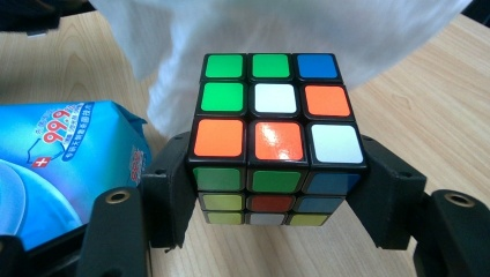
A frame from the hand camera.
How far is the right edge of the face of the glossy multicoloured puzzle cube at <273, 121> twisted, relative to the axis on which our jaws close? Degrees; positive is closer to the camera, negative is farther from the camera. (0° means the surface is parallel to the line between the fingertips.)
0
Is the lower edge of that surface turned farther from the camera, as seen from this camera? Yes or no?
no
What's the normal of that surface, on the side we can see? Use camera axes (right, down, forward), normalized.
(0.02, -0.57, -0.82)
